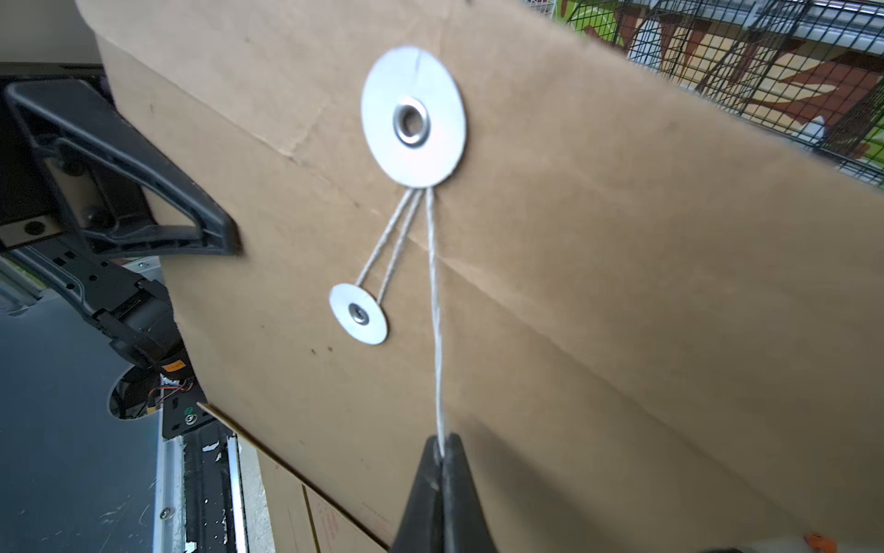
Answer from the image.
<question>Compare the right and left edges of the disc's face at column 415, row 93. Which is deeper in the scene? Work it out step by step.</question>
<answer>Normal (right, down, forward): x=-0.41, y=0.47, z=-0.78
Result: the left edge</answer>
